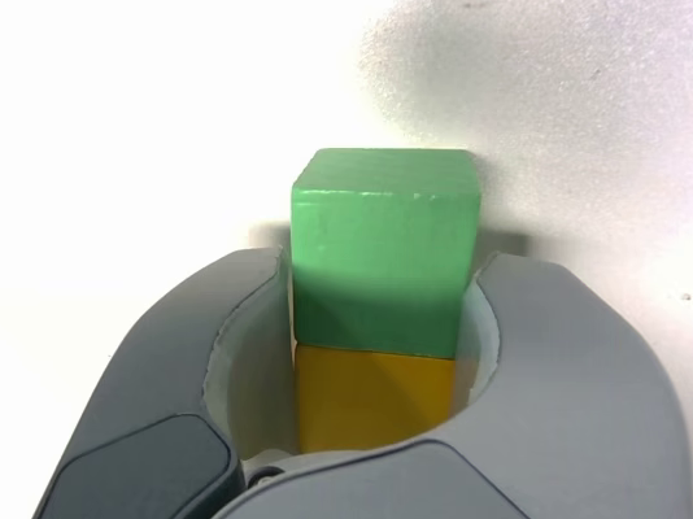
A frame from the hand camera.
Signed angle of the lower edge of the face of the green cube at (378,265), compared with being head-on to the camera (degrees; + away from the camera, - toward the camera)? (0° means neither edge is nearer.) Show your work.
Normal (right, down, forward): x=-0.16, y=0.38, z=-0.91
Result: 23
